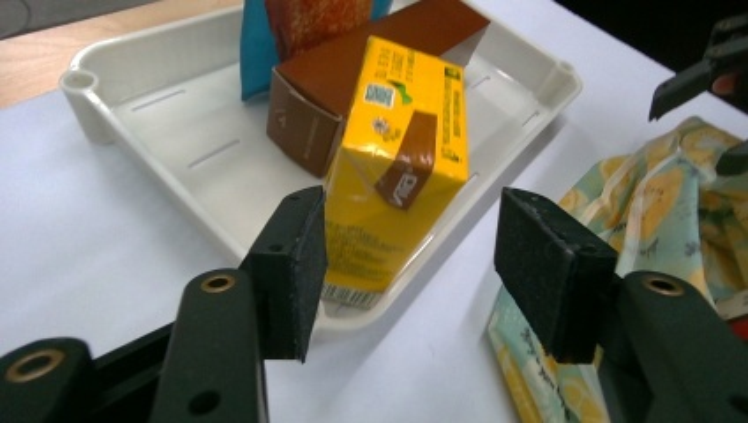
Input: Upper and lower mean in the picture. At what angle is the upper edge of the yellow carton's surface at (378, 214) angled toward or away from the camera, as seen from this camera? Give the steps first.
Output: Normal (right, down, forward): (-0.11, 0.77, -0.63)
Result: Toward by 51 degrees
